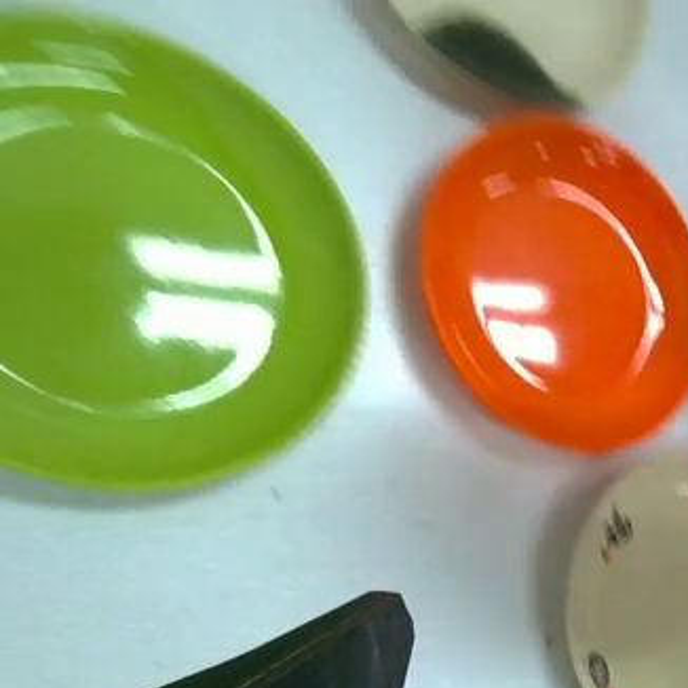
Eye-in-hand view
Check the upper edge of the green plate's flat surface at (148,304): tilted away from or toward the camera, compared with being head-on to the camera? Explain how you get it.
Normal (right, down, forward): x=0.30, y=-0.20, z=-0.93
Result: away from the camera
